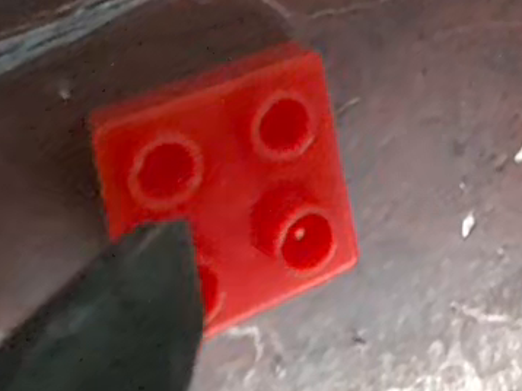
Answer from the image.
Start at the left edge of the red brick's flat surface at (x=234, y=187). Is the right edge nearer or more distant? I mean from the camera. More distant
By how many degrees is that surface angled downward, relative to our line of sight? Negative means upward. 11
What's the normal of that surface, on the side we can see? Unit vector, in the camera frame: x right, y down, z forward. [0.16, 0.20, -0.97]
